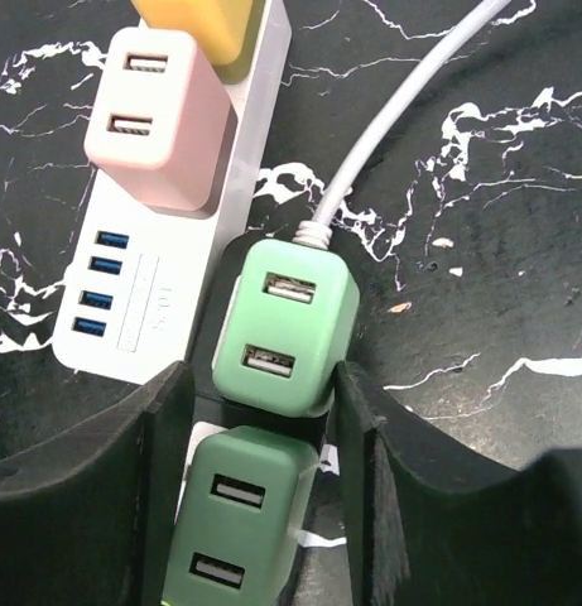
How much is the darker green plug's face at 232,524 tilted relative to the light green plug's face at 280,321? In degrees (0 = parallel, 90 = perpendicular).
3 degrees
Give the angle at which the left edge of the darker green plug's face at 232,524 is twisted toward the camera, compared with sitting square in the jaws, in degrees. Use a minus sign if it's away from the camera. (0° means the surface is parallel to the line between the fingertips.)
-6
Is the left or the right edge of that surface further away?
left
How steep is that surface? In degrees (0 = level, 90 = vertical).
4 degrees
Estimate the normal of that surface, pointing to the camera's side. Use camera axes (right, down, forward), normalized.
(-0.09, -0.15, -0.98)
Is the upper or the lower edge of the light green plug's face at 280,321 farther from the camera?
upper
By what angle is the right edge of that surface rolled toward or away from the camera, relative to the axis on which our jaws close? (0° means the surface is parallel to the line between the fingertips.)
toward by 7 degrees
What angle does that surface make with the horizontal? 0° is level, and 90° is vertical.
4 degrees
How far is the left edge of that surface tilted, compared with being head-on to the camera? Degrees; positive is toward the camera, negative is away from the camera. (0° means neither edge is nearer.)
-7
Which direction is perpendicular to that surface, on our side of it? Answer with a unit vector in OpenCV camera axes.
(-0.10, -0.20, -0.98)
